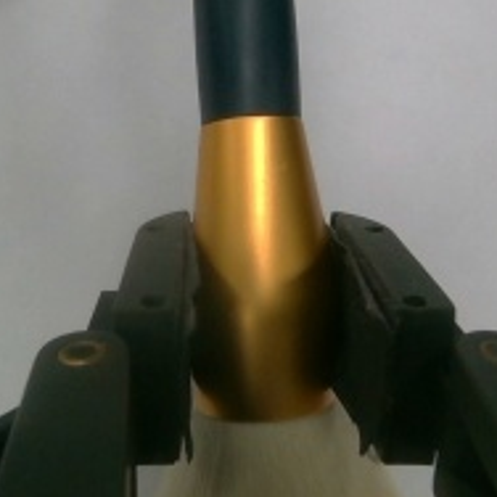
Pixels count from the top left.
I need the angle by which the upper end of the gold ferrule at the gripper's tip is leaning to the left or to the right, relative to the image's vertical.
0 degrees.

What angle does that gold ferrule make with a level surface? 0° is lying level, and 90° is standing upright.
8 degrees.

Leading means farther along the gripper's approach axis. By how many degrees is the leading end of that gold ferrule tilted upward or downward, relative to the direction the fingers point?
69 degrees upward.

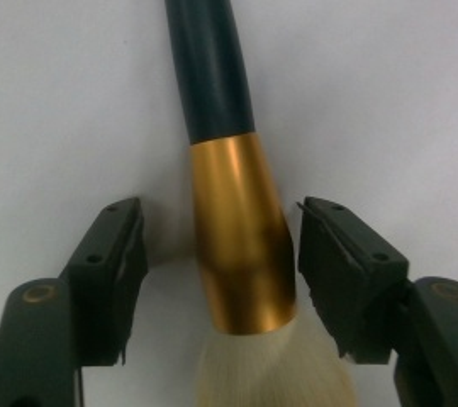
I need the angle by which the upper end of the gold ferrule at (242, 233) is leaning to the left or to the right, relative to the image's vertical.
10 degrees to the left.

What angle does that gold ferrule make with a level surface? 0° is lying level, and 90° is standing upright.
11 degrees.

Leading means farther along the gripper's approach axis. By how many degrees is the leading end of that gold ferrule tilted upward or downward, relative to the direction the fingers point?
72 degrees upward.

